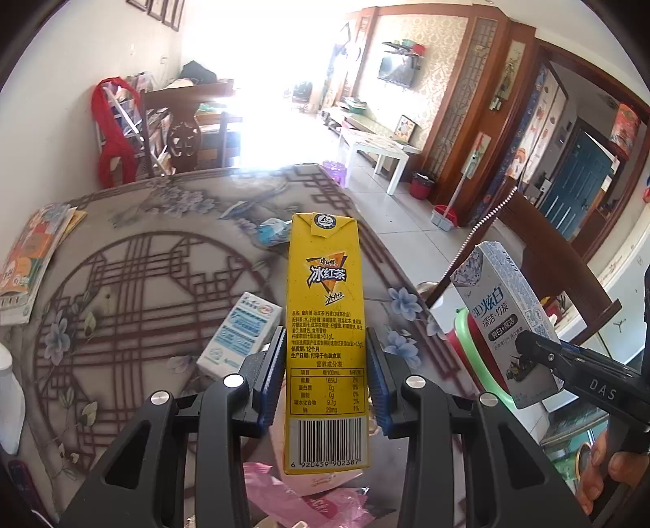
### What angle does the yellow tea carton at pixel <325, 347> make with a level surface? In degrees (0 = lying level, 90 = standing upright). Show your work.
Ends: upper <325, 212>; lower <325, 478>
Axis, lower to upper (right, down, forward): x=0.00, y=-0.88, z=0.48
Up: x=0.19, y=-0.68, z=-0.71
Result: 15 degrees

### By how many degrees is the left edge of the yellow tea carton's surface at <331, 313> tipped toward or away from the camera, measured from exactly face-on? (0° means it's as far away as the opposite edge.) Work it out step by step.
Normal (right, down, forward): x=0.15, y=-0.45, z=-0.88
Result: toward by 11 degrees

